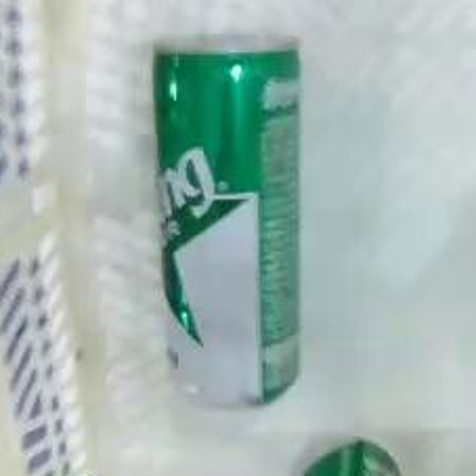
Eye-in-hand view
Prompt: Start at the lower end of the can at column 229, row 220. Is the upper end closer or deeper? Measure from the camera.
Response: closer

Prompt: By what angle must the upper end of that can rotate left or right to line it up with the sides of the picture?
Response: turn it 2 deg right

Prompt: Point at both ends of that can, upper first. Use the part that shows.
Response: column 224, row 36 and column 238, row 404

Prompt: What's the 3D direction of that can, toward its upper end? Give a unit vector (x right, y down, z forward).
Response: [-0.03, -0.93, -0.35]

